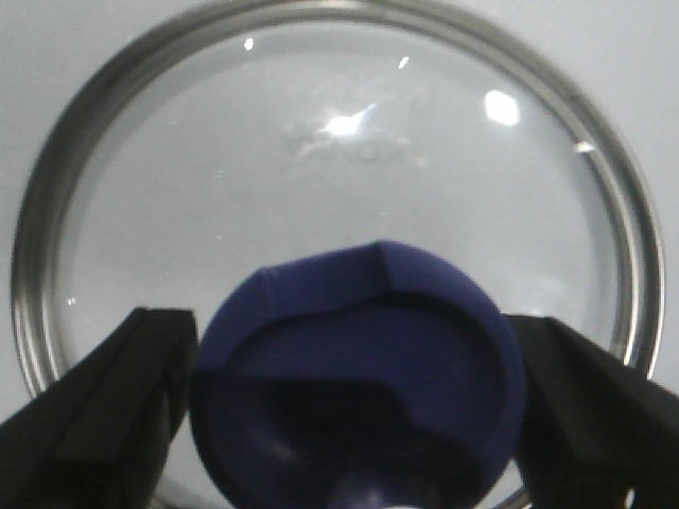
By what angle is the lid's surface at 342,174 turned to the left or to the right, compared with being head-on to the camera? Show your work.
Normal (right, down, forward): [0.03, 0.18, -0.98]
Result: 2 degrees right
